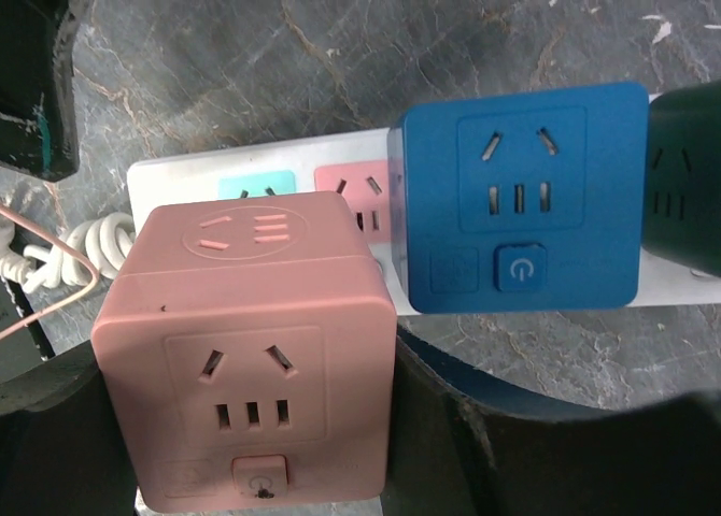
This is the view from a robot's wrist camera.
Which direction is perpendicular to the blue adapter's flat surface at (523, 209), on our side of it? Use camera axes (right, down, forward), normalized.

x=0.01, y=0.20, z=-0.98

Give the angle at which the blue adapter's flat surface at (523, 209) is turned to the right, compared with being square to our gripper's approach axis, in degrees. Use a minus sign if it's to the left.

-14

